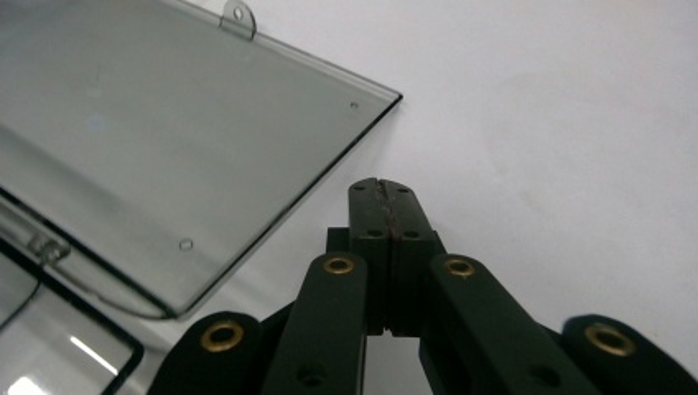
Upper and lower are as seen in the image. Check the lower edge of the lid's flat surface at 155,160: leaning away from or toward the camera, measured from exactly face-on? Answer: Toward
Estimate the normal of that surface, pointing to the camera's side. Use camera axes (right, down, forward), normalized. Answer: x=0.04, y=-0.50, z=-0.86
